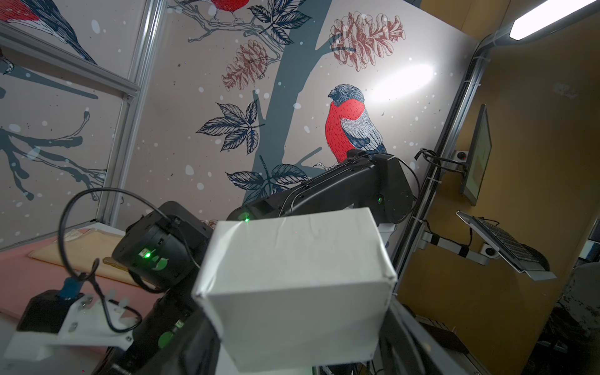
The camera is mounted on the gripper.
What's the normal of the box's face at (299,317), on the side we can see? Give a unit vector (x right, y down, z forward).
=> [0.05, 0.52, -0.85]
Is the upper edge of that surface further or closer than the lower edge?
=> Closer
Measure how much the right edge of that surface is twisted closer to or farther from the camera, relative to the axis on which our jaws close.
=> 2 degrees farther
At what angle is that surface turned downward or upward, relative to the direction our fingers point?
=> 3 degrees down
